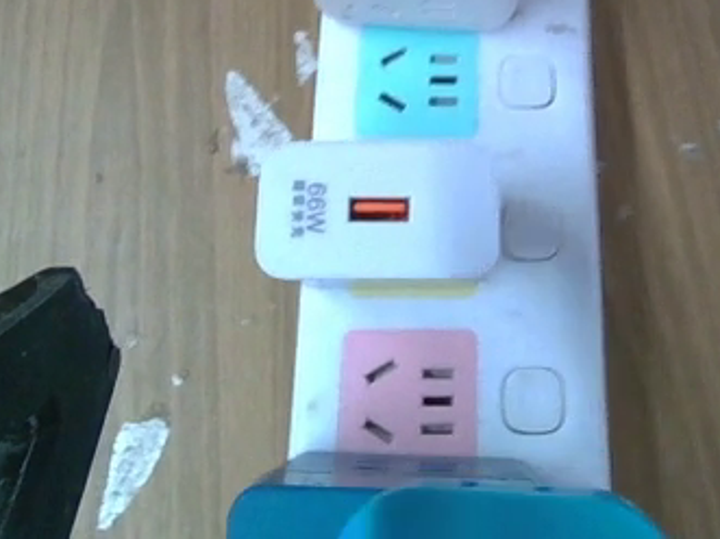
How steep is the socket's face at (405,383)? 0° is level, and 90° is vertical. 3 degrees
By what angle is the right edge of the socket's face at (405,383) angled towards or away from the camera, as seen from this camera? 1 degree towards
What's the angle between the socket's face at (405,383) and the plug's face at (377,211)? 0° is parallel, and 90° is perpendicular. 4 degrees
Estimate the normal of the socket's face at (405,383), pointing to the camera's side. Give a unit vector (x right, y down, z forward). x=-0.06, y=-0.13, z=-0.99
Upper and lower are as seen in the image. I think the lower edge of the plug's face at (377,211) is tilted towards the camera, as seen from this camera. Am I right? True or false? true
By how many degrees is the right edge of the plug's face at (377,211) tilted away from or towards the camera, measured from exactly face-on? 4 degrees towards
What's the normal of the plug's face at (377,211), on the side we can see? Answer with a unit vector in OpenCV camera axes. x=-0.09, y=-0.08, z=-0.99
